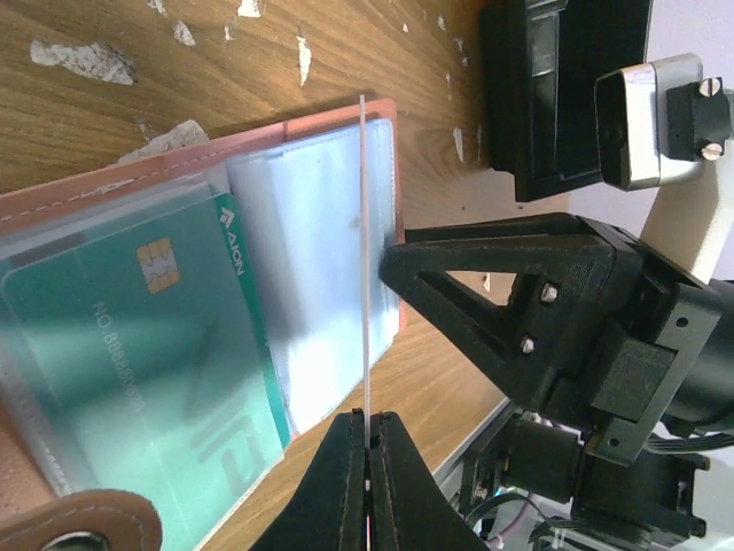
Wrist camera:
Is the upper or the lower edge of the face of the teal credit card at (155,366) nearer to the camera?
The upper edge
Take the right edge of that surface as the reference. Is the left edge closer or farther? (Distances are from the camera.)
Closer
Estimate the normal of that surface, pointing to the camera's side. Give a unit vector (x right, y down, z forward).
(0.87, 0.10, -0.48)
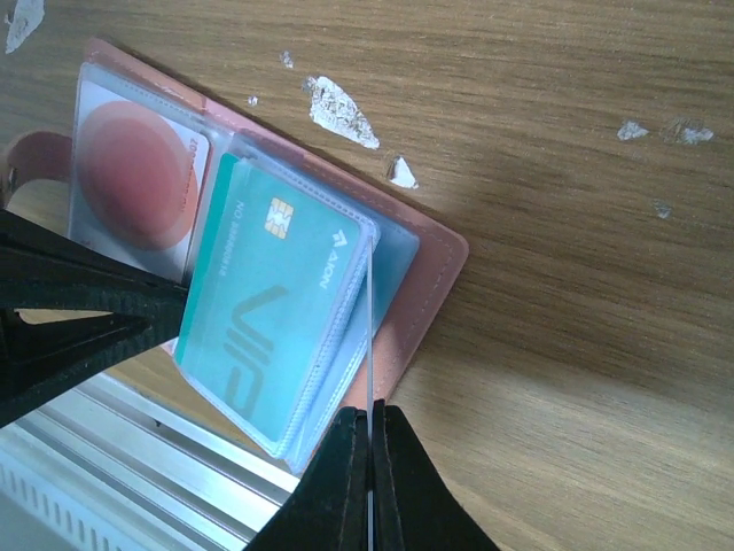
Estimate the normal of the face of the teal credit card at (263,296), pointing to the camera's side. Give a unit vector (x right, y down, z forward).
(-0.45, 0.19, -0.87)
